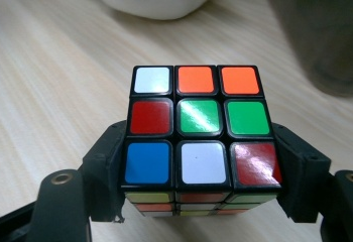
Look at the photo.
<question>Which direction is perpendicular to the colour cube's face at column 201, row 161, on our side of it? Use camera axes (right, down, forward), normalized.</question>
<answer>(0.01, -0.49, -0.87)</answer>
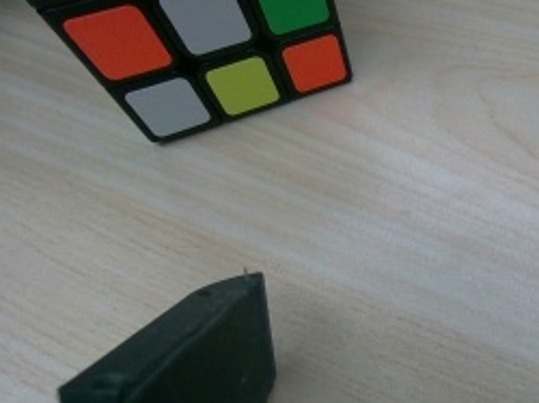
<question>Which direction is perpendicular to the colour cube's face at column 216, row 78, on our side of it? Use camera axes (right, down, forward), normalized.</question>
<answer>(0.23, 0.73, -0.64)</answer>
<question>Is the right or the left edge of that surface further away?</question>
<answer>Right.</answer>
